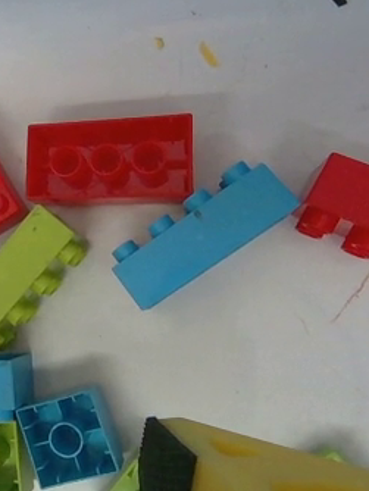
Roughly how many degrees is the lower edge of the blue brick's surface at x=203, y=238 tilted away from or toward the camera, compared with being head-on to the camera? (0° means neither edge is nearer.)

Toward by 6 degrees.

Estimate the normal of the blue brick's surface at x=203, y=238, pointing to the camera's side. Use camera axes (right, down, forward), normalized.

x=0.00, y=-0.09, z=-1.00

